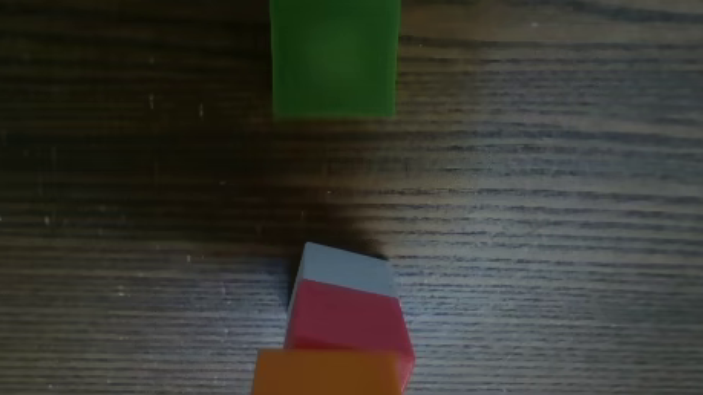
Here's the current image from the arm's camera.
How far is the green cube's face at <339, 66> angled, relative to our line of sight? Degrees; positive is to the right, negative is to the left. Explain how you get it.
Normal (right, down, forward): [0.07, 0.25, -0.96]
Result: 3
